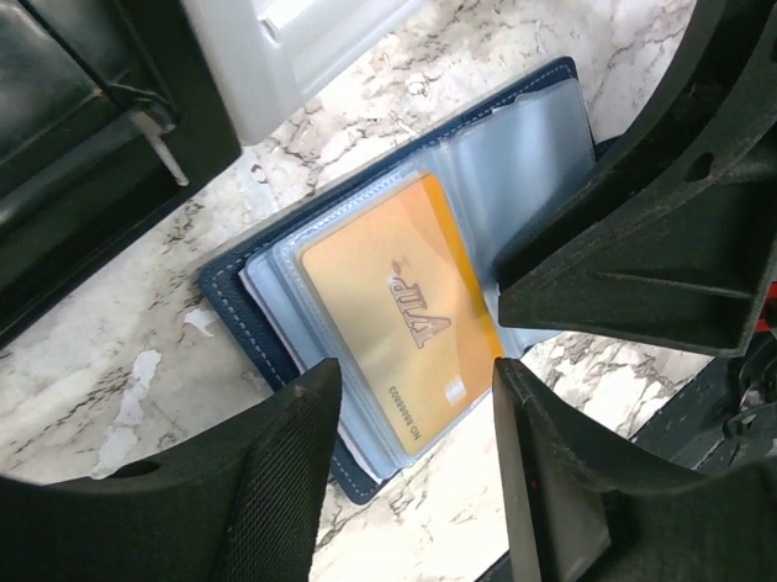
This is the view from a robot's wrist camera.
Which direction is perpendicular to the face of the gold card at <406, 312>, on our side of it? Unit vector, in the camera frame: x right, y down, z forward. x=0.50, y=0.14, z=-0.85
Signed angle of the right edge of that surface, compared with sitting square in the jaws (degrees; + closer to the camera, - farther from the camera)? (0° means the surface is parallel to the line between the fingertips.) -35
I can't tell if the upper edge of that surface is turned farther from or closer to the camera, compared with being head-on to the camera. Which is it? closer
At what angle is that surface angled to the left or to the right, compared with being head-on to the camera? 33 degrees right
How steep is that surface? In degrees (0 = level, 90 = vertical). 4 degrees
